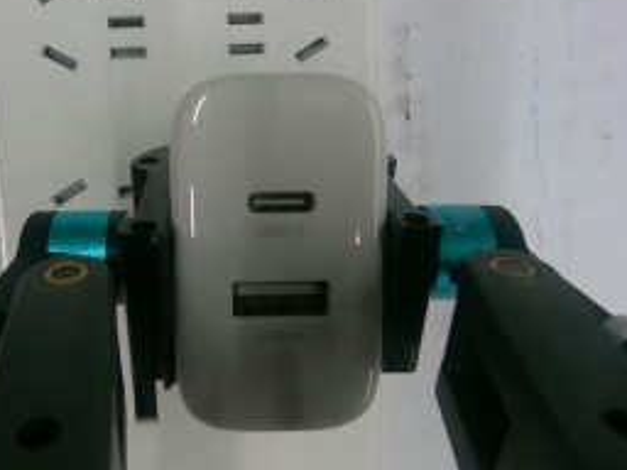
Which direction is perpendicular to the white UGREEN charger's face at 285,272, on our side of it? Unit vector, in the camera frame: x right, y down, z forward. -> [0.19, 0.14, -0.97]
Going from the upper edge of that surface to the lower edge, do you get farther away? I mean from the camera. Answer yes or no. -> yes
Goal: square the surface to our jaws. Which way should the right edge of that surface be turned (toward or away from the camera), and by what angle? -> 0°
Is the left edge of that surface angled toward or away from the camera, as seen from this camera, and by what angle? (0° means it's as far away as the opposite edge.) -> toward the camera by 8°
